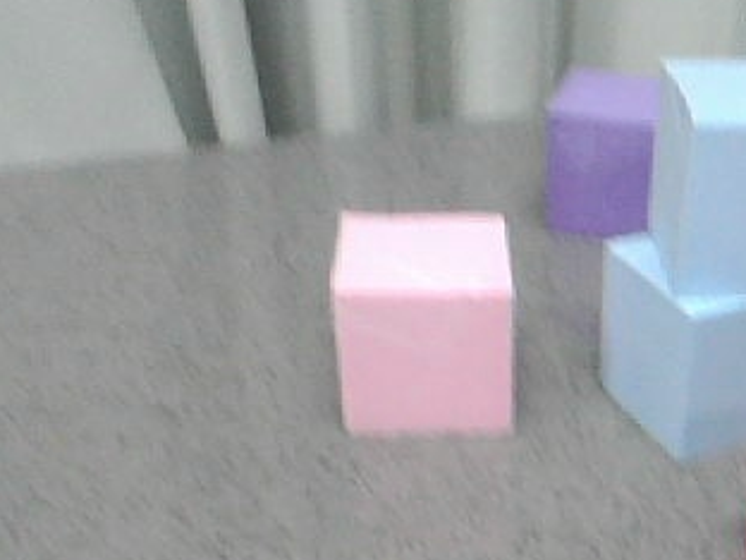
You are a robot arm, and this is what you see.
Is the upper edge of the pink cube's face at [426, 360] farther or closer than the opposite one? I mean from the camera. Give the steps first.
Normal (right, down, forward): [-0.08, 0.47, -0.88]
Result: Closer.
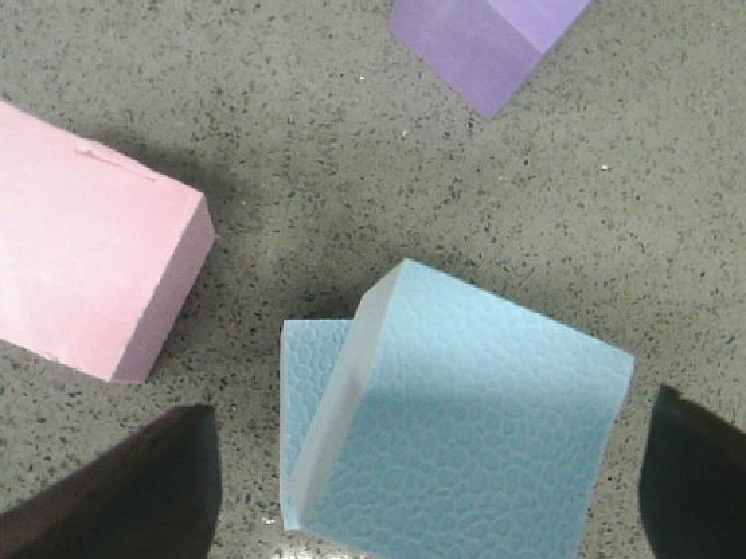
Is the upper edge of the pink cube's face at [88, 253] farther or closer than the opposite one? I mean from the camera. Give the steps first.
Normal (right, down, forward): [0.16, -0.16, -0.97]
Result: Farther.
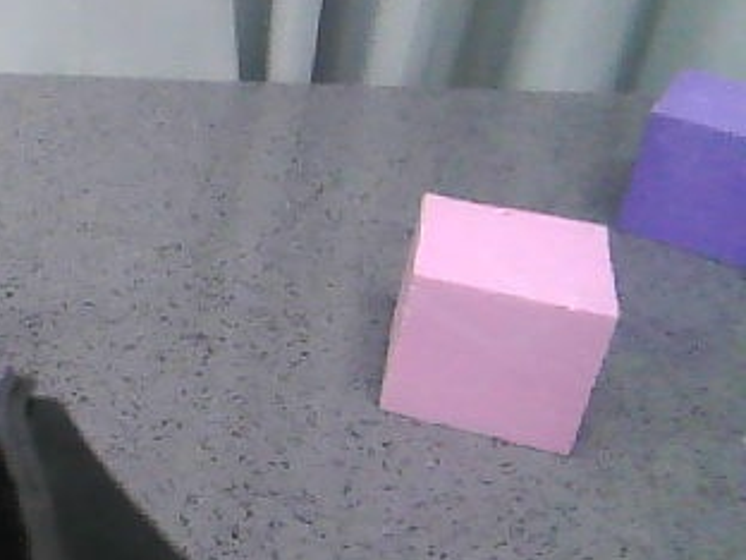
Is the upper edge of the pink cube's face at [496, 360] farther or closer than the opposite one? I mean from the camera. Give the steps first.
Normal (right, down, forward): [-0.11, 0.53, -0.84]
Result: Closer.
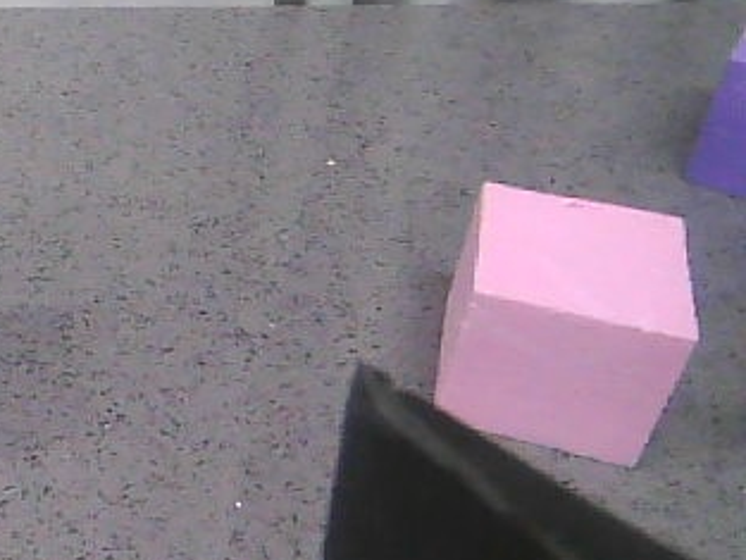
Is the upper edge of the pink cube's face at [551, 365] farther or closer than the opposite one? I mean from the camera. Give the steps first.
Normal (right, down, forward): [-0.13, 0.64, -0.76]
Result: Closer.
